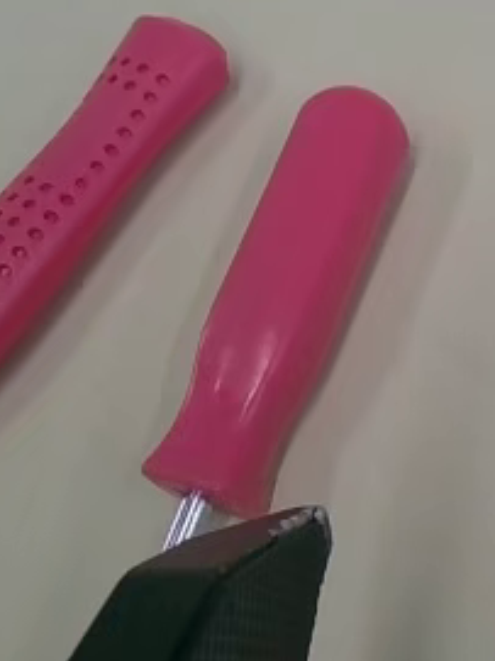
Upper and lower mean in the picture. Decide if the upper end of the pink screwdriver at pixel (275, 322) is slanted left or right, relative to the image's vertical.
right
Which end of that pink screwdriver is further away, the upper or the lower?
upper
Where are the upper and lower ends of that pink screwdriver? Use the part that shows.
(369, 92) and (183, 552)
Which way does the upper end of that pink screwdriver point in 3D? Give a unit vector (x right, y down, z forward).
x=0.36, y=-0.87, z=0.34
